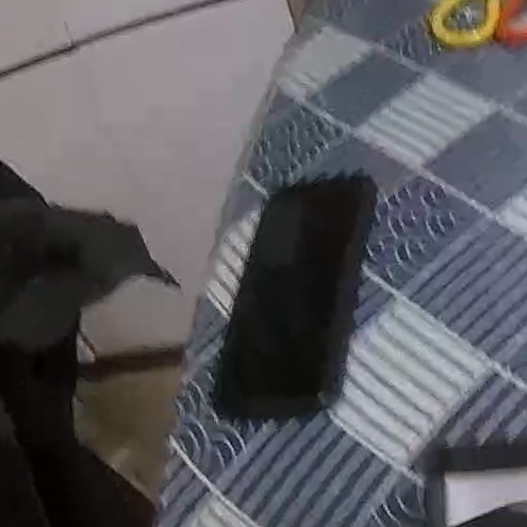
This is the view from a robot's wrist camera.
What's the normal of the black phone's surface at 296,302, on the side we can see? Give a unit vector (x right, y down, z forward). (-0.39, -0.64, -0.66)
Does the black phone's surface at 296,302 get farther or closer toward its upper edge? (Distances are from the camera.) Farther.
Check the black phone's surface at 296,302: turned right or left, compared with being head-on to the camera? Left.
